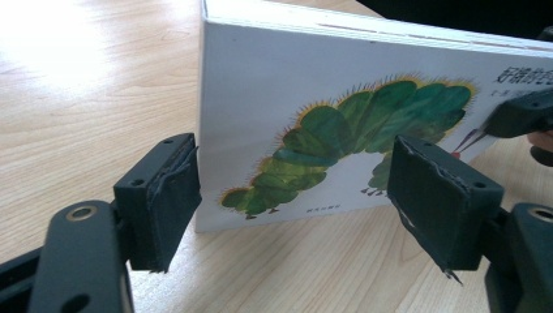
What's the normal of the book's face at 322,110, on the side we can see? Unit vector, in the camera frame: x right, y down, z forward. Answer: (0.28, 0.78, -0.56)
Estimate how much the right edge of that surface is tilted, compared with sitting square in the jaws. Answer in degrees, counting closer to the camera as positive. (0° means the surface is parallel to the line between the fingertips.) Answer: -16
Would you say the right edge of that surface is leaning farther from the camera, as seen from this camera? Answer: yes
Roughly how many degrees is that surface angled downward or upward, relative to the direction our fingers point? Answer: down by 37°
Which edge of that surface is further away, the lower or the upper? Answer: lower
